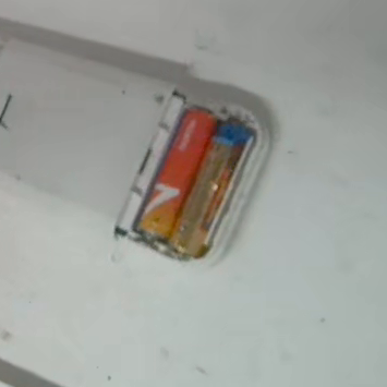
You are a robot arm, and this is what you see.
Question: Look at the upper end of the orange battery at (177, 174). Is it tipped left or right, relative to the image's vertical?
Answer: Right.

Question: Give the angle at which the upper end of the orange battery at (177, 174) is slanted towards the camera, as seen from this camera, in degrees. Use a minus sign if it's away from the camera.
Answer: -6

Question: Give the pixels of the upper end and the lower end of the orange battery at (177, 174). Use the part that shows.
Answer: (203, 109) and (151, 238)

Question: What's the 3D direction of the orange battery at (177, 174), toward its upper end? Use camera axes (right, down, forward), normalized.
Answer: (0.36, -0.93, 0.09)

